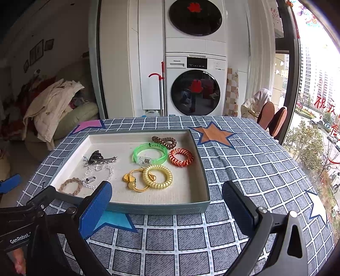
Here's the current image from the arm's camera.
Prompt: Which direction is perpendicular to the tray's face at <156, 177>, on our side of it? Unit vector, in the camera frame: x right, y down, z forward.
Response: x=-0.01, y=-0.85, z=-0.52

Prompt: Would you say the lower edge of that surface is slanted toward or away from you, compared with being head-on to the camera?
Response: toward

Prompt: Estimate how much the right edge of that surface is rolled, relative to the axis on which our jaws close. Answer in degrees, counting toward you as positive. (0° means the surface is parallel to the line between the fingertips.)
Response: 1

